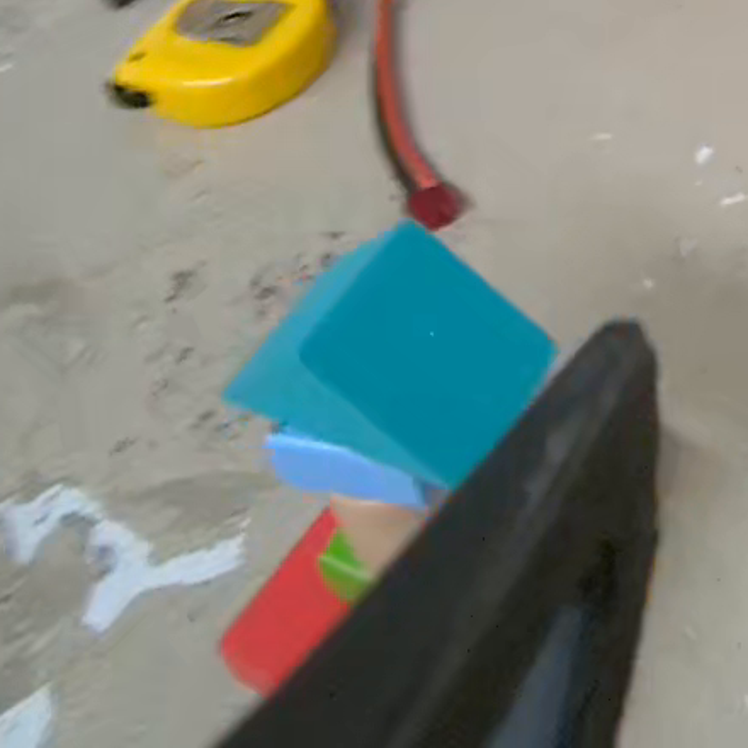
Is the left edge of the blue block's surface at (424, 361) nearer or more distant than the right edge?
nearer

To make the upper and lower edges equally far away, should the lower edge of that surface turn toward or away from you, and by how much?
turn it away from me by 6 degrees

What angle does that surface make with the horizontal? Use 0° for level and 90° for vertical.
47 degrees

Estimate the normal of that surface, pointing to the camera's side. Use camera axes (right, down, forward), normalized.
[0.36, -0.10, -0.93]

